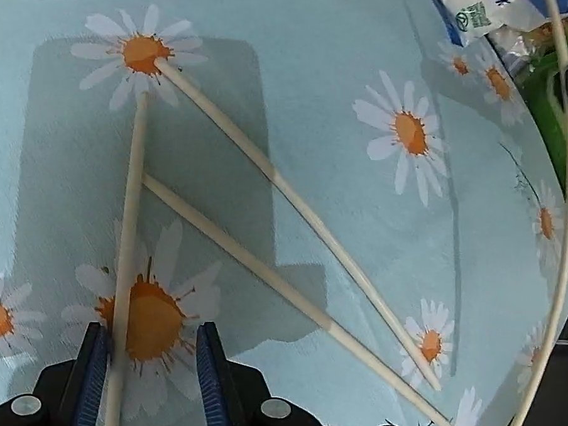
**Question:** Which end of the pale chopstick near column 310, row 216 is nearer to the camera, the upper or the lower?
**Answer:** The upper end.

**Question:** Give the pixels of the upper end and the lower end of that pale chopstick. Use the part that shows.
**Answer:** column 156, row 59 and column 439, row 391

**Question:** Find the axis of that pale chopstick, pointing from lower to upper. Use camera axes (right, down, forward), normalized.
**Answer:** [-0.66, -0.73, -0.15]

